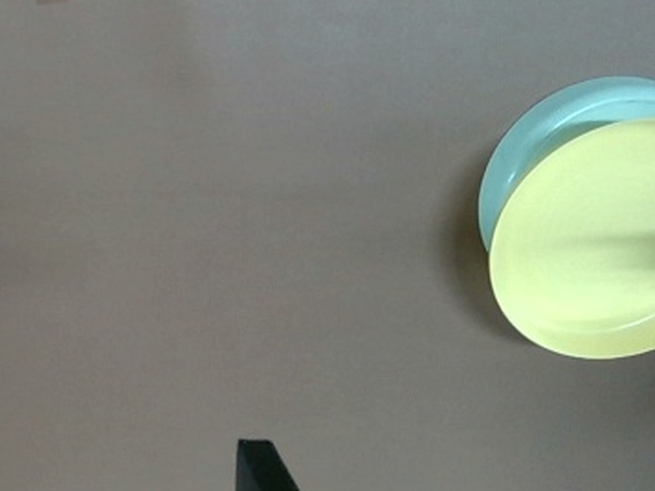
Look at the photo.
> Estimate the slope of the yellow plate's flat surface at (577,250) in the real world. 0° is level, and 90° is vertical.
6°
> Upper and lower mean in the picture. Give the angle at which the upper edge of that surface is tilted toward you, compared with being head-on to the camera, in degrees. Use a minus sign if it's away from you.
23
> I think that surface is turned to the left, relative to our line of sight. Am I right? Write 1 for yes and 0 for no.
0
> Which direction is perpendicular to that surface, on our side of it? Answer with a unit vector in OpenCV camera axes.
(0.20, 0.35, -0.91)
